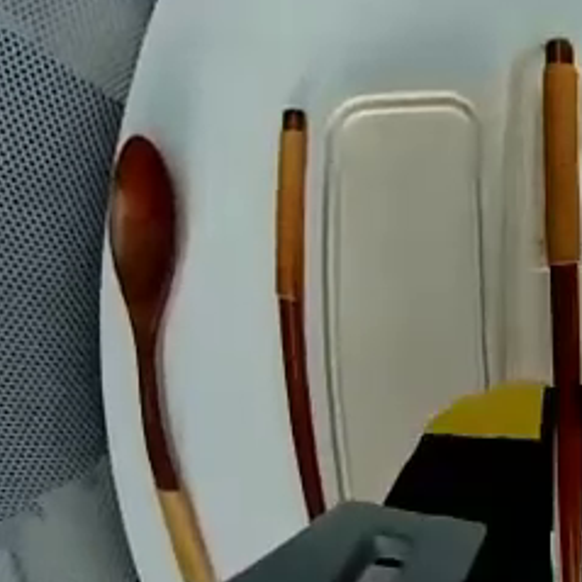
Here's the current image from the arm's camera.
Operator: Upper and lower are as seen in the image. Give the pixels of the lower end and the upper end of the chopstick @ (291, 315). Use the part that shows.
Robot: (317, 517) and (295, 110)
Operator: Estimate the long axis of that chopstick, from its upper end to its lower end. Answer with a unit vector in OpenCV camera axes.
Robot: x=0.01, y=1.00, z=0.03
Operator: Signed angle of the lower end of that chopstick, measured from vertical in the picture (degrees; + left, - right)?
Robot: -3
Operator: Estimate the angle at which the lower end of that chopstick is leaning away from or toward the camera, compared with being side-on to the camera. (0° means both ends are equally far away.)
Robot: 5° away
